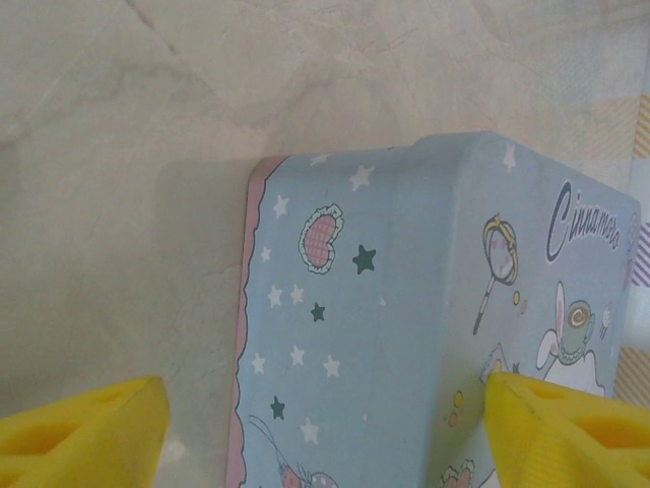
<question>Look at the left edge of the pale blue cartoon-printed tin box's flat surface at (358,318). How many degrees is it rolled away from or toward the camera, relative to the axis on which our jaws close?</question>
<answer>46° away from the camera.</answer>
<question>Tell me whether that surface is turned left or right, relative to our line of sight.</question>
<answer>Left.</answer>
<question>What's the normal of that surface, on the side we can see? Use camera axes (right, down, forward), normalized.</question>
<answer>x=-0.71, y=-0.04, z=-0.70</answer>
